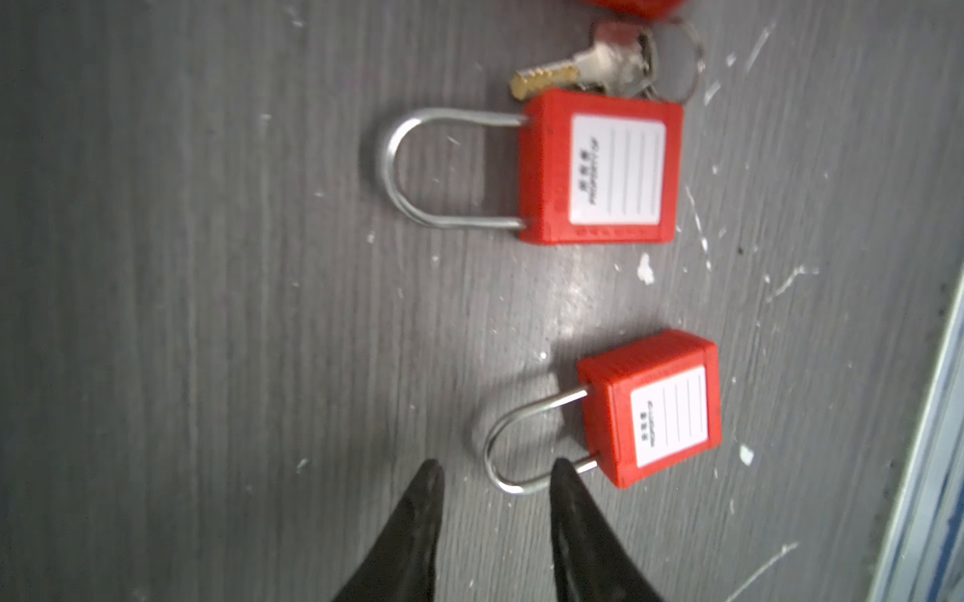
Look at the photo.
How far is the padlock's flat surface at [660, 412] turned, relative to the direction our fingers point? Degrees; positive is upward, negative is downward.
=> 18
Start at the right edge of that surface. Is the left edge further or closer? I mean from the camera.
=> closer
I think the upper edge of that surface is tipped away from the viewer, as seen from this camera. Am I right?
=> no
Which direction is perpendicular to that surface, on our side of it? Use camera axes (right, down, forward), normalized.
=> [0.22, 0.18, -0.96]
